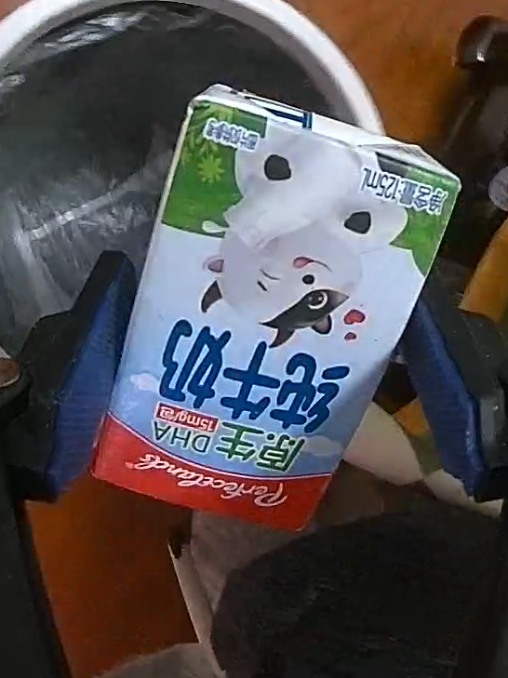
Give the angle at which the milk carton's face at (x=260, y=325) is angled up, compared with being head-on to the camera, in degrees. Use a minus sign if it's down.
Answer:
-28
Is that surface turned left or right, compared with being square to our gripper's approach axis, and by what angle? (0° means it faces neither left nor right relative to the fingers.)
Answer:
Right by 3 degrees.
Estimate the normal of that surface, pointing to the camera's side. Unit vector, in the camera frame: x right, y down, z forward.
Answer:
[0.04, 0.49, -0.87]
